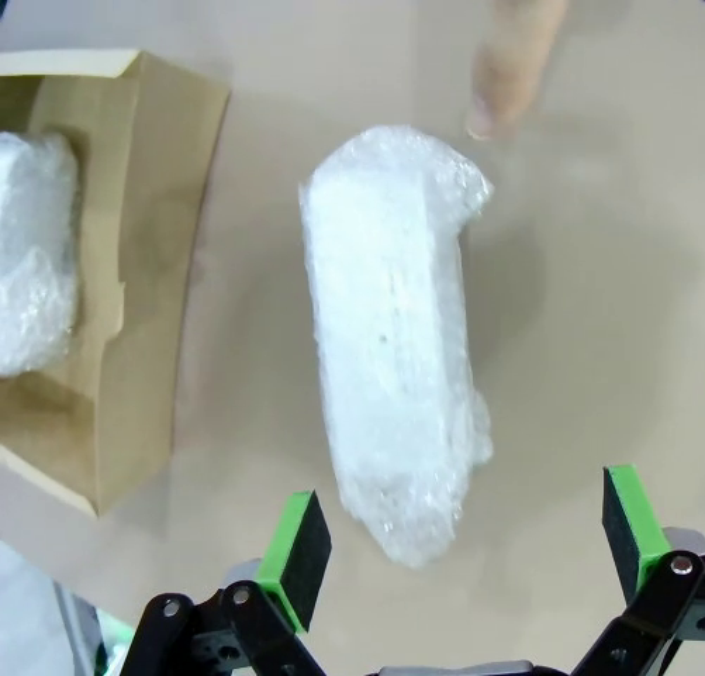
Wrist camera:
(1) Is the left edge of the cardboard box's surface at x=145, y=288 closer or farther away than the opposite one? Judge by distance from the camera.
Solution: closer
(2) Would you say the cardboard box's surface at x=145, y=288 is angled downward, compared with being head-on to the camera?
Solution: yep
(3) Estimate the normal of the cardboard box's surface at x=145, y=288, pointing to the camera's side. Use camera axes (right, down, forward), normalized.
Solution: [0.95, 0.28, -0.15]
